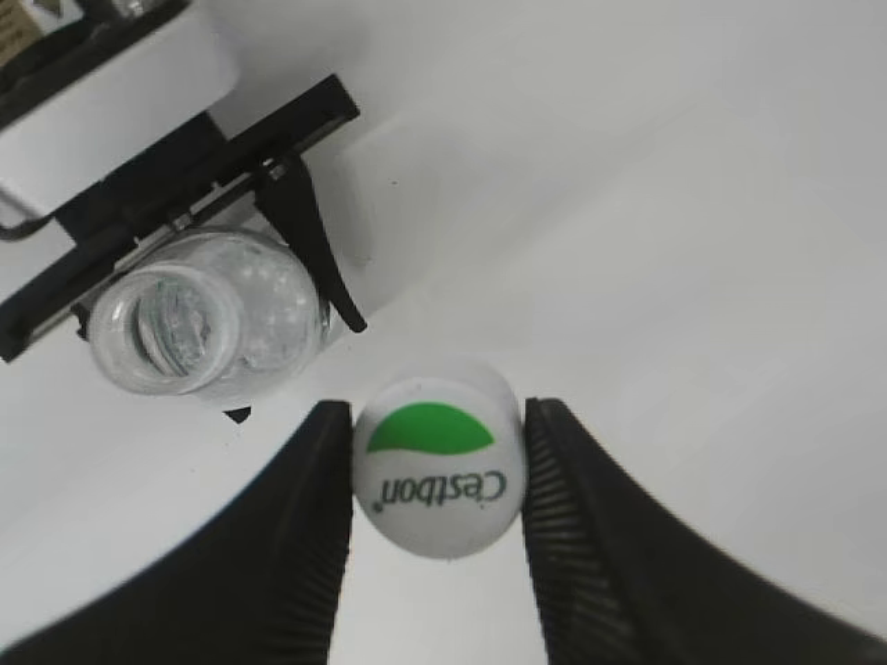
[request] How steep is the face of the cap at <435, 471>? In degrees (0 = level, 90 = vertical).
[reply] 17°
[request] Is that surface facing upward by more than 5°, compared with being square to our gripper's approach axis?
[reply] Yes
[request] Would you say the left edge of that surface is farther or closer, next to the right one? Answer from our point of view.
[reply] Farther
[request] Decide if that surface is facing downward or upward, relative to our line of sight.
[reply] Downward
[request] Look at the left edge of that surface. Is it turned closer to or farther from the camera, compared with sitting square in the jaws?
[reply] Farther from the camera
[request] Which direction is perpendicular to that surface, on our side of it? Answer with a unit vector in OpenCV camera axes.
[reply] (-0.20, 0.19, -0.96)
